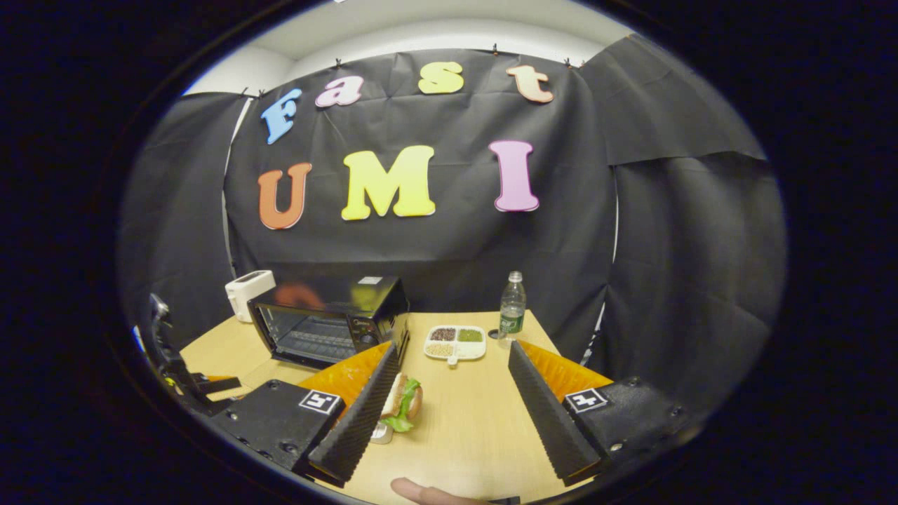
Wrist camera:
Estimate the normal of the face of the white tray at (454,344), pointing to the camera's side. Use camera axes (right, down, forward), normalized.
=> x=0.01, y=-0.98, z=-0.19
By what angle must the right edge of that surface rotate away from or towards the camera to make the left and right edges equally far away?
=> turn it towards the camera by 1 degree
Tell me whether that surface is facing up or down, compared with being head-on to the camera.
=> up
